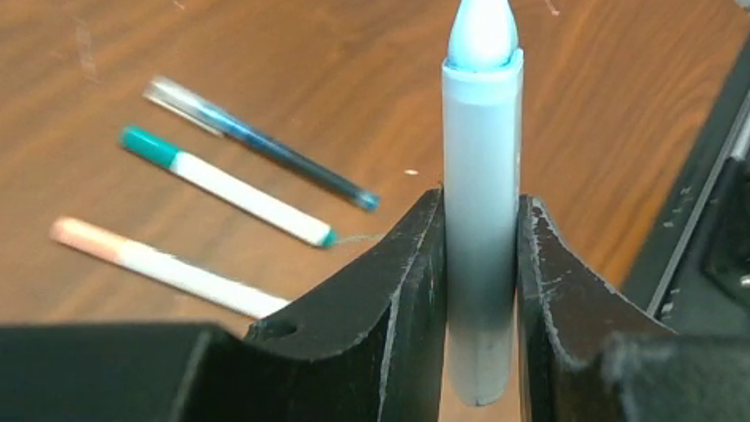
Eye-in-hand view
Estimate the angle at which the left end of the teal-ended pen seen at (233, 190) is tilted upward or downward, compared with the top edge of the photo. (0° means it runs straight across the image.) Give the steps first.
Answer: Ends: left (122, 132); right (334, 242)
Result: Upward by 27 deg
